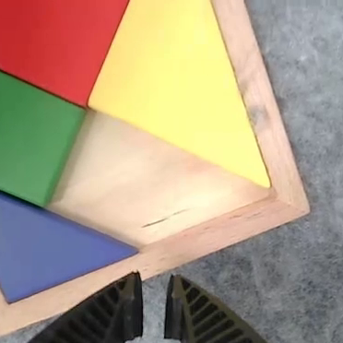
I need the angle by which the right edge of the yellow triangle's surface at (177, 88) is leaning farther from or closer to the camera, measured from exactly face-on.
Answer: 7° farther
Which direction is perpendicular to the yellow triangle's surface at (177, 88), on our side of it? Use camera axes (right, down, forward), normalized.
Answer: (0.11, 0.04, -0.99)
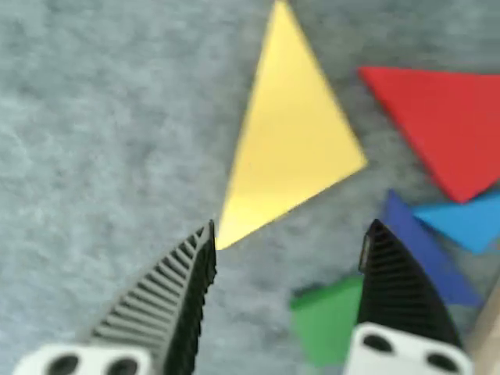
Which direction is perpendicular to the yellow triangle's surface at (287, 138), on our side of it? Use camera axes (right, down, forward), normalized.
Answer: (-0.02, 0.23, -0.97)
